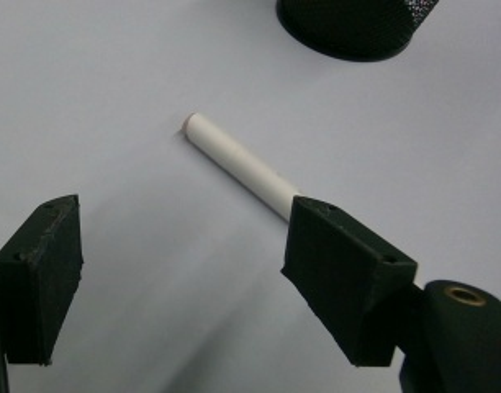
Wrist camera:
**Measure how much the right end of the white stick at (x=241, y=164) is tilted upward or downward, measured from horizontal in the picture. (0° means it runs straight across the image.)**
Down by 39 degrees.

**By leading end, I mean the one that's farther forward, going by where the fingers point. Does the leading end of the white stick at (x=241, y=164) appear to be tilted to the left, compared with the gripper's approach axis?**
Yes.

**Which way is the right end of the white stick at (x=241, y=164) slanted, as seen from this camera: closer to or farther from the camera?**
Closer.

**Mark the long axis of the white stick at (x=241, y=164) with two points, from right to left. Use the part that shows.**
(x=299, y=210) and (x=186, y=120)

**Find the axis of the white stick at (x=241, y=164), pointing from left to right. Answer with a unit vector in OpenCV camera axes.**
[0.75, 0.64, -0.17]

